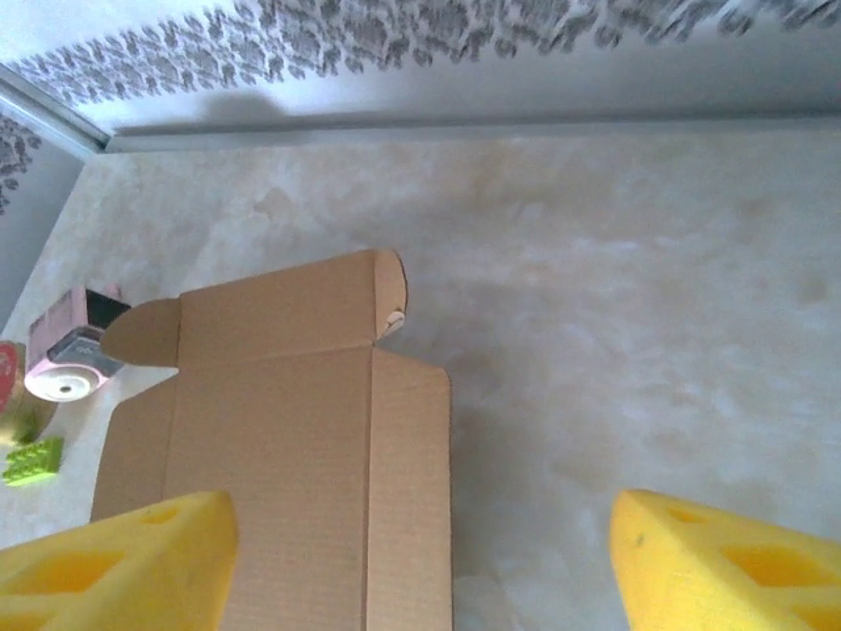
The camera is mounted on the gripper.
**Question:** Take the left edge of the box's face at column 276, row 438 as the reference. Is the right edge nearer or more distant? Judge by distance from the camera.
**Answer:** Nearer.

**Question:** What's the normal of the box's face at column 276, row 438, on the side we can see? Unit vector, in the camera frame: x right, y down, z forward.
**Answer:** (-0.43, -0.28, -0.86)

